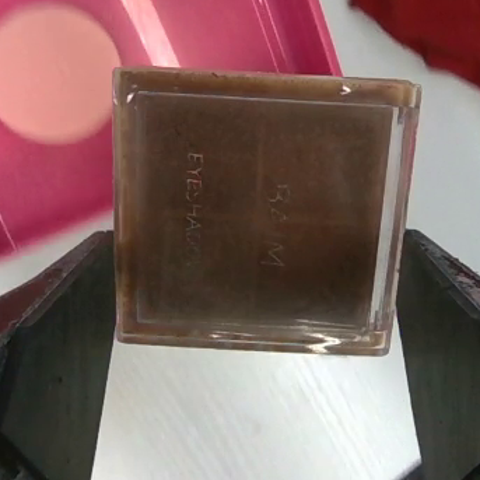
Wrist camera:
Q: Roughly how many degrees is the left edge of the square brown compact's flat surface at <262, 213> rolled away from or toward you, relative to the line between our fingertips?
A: 1 deg toward
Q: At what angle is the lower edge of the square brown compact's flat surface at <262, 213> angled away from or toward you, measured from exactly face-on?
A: 19 deg away
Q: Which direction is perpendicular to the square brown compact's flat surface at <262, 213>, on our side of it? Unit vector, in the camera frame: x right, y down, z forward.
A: (-0.02, 0.37, -0.93)
